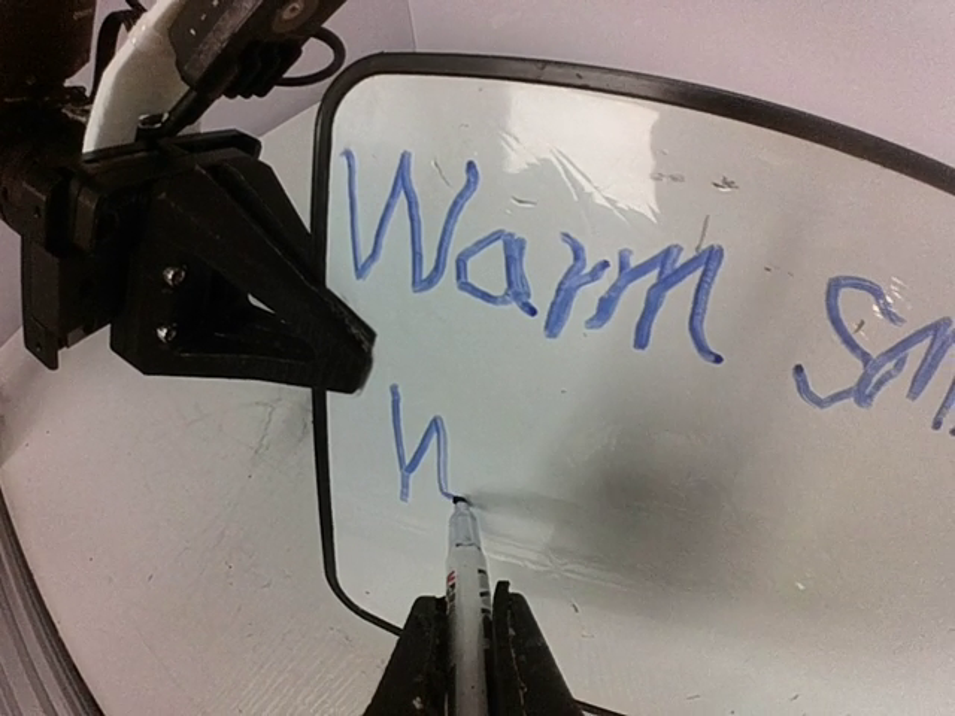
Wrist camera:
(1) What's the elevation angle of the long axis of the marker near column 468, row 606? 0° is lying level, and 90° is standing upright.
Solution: 44 degrees
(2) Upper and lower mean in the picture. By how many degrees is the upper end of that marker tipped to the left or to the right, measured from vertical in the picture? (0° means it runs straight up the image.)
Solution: left by 2 degrees
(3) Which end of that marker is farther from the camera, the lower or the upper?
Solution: upper
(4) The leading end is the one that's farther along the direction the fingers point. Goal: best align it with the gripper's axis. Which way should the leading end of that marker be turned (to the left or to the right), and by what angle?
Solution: turn it right by 1 degree
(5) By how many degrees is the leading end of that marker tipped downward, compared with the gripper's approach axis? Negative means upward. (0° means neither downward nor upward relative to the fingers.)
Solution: 18
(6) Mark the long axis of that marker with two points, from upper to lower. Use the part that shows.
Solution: column 465, row 497 and column 471, row 715
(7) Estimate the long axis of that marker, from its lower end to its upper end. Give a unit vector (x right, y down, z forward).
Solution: x=-0.03, y=-0.14, z=0.99
